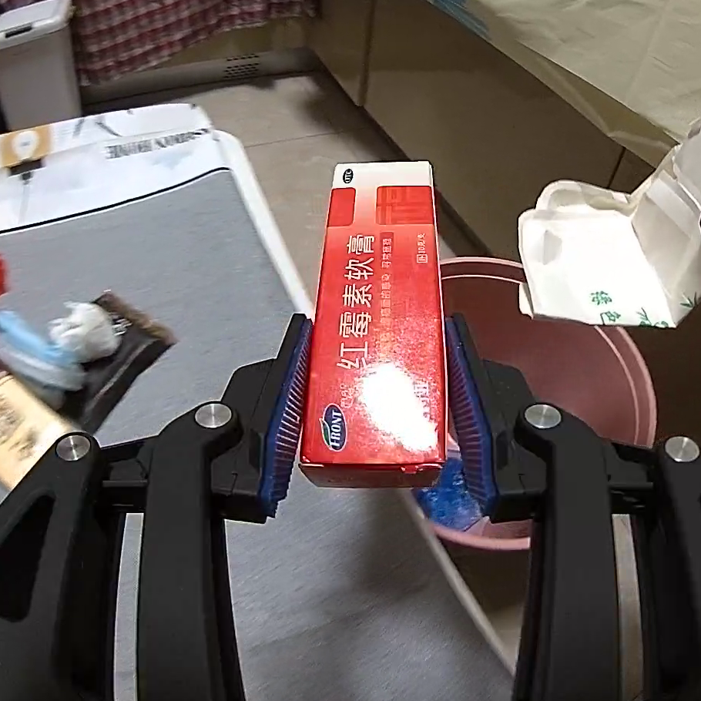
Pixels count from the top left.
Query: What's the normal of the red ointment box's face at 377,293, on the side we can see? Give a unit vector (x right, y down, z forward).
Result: (-0.12, -0.50, -0.86)
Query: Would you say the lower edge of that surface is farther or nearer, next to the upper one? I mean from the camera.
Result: nearer
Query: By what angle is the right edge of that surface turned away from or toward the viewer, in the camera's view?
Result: 6 deg toward
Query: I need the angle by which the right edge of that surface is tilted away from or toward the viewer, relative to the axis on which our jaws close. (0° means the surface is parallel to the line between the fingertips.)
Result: 5 deg toward
